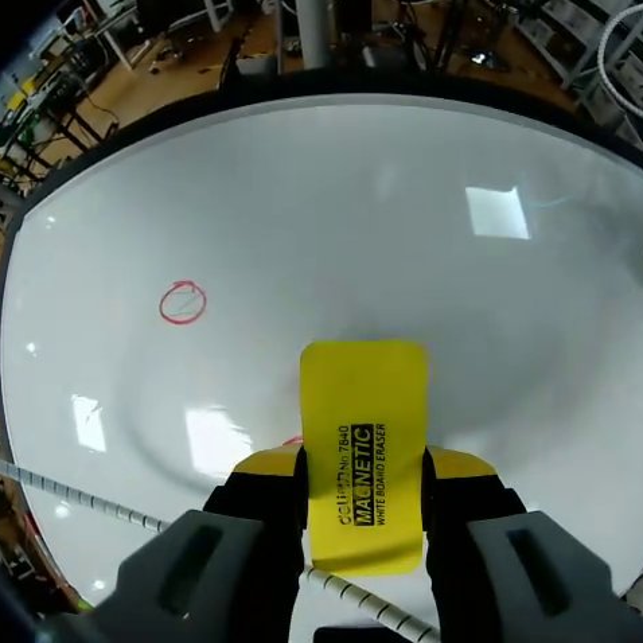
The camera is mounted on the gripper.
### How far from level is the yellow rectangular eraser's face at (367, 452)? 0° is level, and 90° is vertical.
6°.

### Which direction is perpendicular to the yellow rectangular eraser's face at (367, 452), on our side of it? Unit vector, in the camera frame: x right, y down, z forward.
x=-0.15, y=-0.22, z=-0.96

